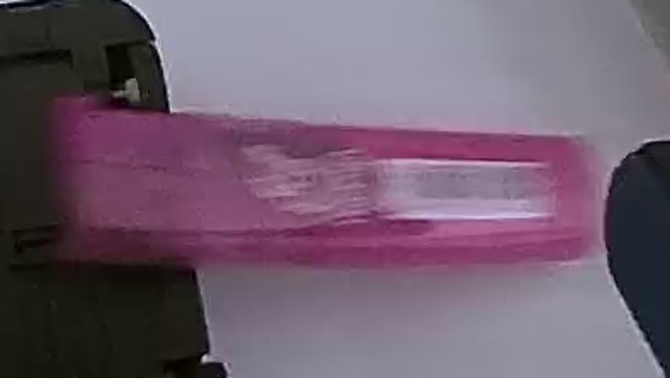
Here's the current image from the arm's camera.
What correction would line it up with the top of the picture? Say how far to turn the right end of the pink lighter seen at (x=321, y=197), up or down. Turn it up by 1°.
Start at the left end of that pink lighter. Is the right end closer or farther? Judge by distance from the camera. Farther.
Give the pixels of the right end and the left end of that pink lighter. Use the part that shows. (x=598, y=194) and (x=44, y=184)
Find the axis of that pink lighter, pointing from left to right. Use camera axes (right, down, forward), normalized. x=0.89, y=0.02, z=0.45
